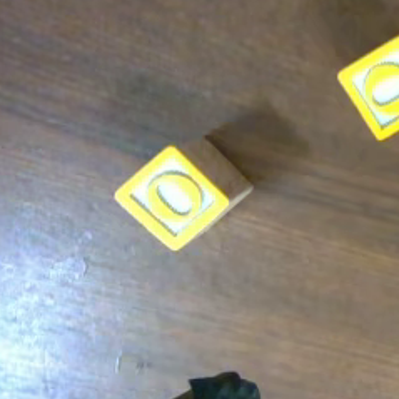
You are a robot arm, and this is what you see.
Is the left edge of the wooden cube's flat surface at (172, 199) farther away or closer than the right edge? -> Farther away
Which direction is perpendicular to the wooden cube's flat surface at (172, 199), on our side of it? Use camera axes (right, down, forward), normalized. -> [-0.36, 0.16, -0.92]
